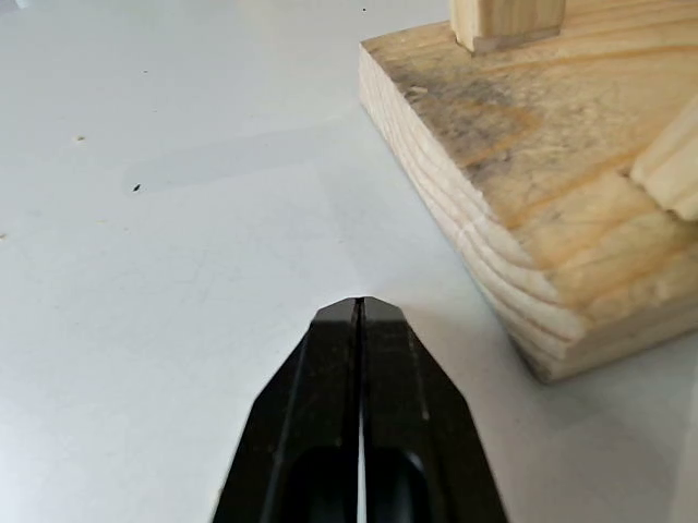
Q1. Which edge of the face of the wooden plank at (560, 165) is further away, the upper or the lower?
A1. Upper.

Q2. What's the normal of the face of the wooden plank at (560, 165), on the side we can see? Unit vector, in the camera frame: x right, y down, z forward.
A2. x=-0.12, y=-0.60, z=-0.79

